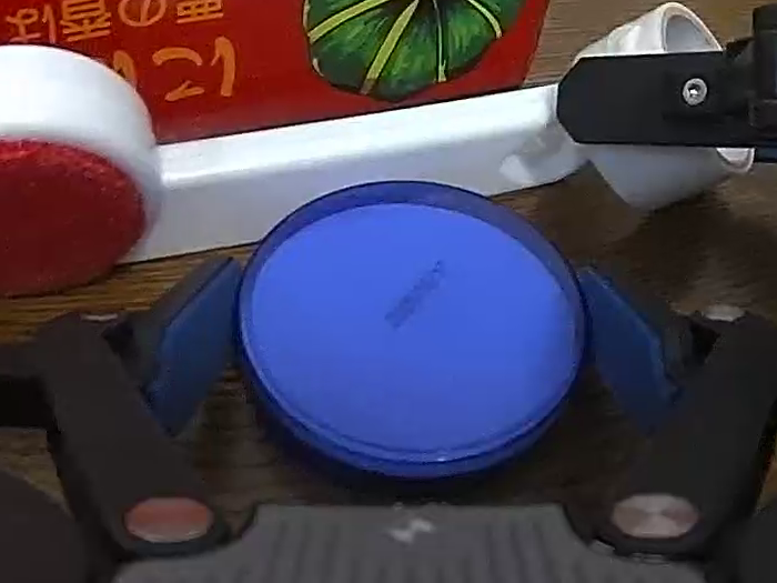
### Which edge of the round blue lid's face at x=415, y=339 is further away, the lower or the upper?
Upper

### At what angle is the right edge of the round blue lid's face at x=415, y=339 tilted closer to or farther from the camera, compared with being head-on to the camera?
3° farther

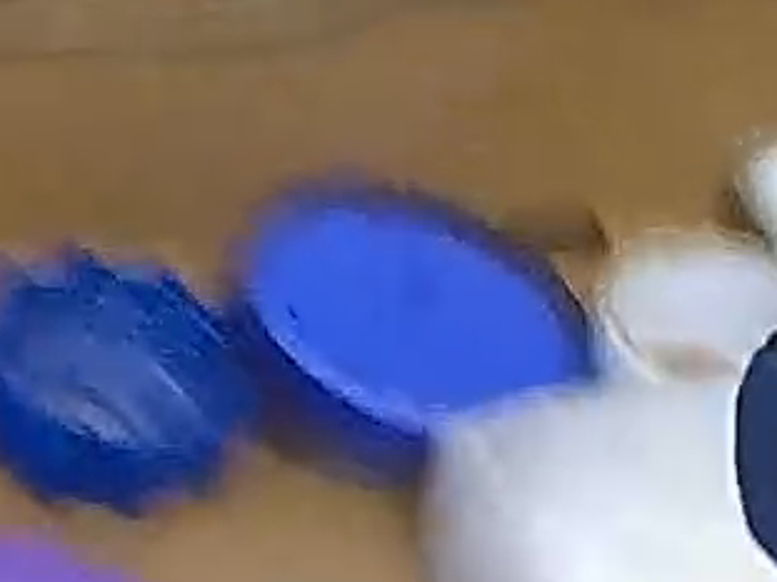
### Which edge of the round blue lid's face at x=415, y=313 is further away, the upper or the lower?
Upper

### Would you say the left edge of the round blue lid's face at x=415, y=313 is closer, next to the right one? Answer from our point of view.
Yes

